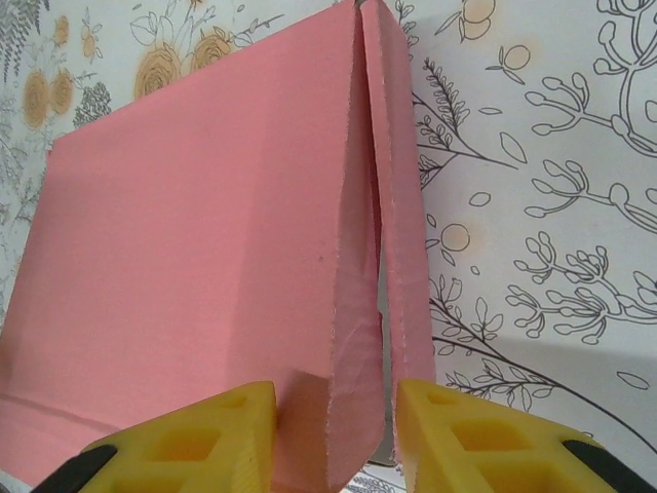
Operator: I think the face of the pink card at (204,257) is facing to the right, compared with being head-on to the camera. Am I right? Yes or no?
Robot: No
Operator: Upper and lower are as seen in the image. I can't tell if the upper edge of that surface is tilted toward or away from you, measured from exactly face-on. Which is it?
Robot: Away
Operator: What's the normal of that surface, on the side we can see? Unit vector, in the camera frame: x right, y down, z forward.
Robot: [-0.57, -0.16, -0.81]
